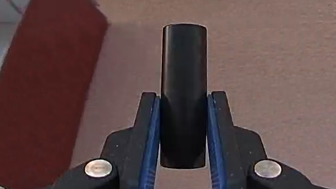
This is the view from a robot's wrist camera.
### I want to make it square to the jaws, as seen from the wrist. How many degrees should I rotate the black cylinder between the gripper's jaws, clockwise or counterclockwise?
0 degrees

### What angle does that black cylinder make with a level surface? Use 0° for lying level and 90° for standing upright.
13 degrees

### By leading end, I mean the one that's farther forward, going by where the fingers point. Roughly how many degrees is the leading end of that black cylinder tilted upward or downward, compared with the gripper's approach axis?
Up by 55 degrees

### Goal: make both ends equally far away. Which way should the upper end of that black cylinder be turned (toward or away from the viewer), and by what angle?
Turn it toward the viewer by 7 degrees

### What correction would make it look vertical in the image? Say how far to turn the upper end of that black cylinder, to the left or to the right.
0 degrees

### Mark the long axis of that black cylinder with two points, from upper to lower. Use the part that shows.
(183, 24) and (183, 168)

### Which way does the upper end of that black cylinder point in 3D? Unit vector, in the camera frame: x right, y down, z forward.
[0.01, -0.99, 0.12]

